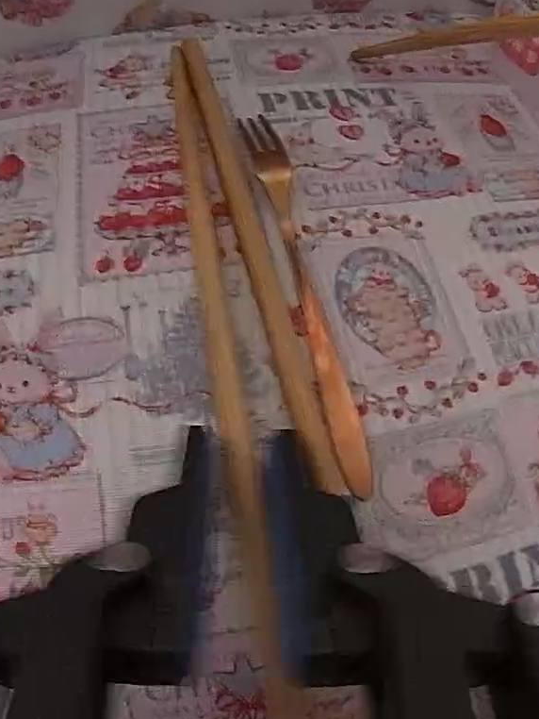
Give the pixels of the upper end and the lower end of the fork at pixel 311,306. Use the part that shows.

254,114 and 362,500

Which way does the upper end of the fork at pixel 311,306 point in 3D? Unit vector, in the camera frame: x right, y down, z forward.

(-0.21, -0.91, 0.37)

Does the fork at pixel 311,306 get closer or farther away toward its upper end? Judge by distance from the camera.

farther away

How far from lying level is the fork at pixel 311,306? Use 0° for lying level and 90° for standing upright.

3°

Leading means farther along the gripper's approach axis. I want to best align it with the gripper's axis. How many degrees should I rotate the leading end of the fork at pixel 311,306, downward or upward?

turn it 45° downward

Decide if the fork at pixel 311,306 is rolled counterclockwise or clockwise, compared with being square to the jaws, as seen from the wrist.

counterclockwise

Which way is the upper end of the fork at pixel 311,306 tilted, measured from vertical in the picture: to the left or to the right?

to the left

